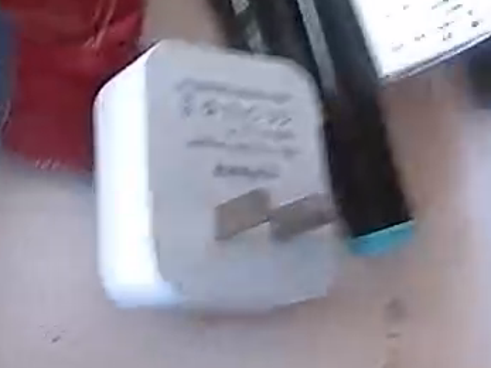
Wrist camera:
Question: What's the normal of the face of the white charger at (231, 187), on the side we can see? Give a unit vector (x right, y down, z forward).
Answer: x=0.58, y=-0.25, z=-0.78

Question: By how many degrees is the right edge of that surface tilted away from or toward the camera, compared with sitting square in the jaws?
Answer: 35° away from the camera.

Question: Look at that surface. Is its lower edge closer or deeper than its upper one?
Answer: Closer.

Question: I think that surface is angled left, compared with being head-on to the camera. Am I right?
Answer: No.

